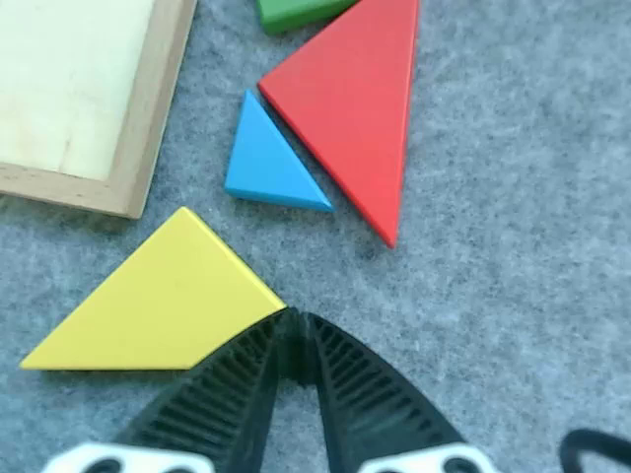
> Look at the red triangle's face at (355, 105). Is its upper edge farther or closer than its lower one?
Farther
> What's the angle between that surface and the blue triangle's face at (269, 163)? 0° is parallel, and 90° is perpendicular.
4 degrees
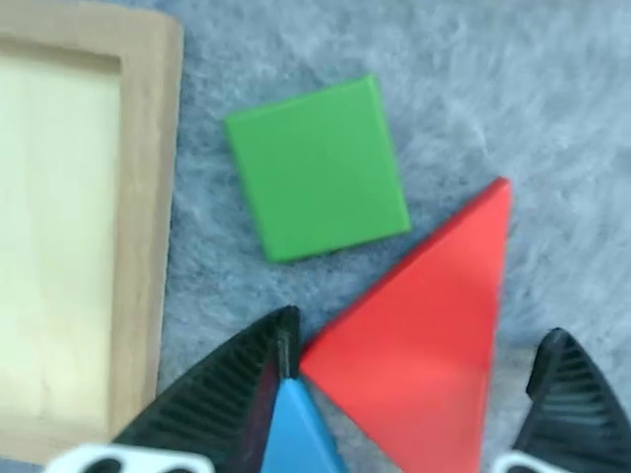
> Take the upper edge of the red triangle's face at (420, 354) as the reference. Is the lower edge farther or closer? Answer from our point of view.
Farther
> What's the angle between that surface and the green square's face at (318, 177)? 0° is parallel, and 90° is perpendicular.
1 degree
